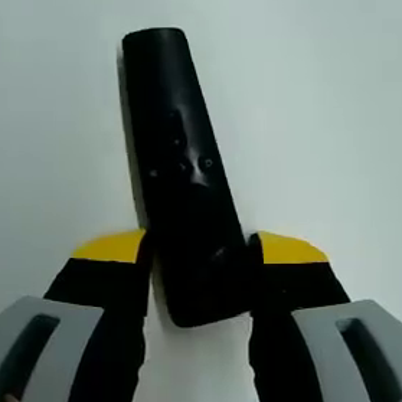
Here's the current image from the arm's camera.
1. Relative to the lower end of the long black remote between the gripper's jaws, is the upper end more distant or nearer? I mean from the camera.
more distant
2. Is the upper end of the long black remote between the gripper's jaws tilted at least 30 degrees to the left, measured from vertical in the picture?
nope
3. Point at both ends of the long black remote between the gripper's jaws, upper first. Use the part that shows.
(148, 29) and (217, 321)
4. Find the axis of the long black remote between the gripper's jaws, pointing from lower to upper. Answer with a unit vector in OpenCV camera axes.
[-0.24, -0.95, 0.19]
